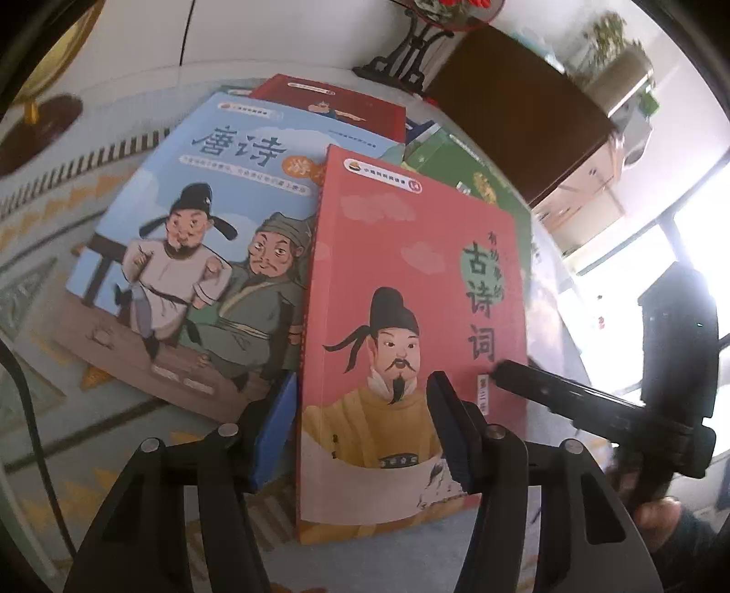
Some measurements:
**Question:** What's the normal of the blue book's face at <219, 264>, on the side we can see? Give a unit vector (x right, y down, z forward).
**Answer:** [0.34, -0.35, -0.88]

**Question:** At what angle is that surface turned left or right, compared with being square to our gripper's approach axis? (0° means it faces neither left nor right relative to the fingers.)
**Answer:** 22° right

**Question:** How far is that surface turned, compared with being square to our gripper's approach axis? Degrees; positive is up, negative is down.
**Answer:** 35

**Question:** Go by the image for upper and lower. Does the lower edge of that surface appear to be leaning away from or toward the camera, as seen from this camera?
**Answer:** toward the camera

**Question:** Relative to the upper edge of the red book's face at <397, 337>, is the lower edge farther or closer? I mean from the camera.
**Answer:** closer

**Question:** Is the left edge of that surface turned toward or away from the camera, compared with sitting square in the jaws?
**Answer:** toward the camera

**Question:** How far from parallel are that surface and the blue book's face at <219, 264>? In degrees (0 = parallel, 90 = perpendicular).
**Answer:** 5°

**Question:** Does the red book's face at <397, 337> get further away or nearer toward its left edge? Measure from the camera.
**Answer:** nearer

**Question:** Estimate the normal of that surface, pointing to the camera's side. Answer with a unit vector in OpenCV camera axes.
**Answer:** [0.39, -0.28, -0.88]

